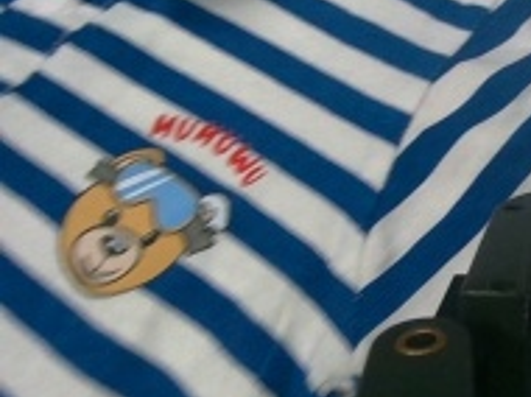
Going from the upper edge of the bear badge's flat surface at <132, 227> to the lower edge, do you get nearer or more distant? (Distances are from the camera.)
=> nearer
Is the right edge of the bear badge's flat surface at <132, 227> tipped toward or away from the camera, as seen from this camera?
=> toward
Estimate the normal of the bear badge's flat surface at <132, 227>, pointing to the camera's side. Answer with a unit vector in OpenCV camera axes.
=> [-0.45, -0.43, -0.78]
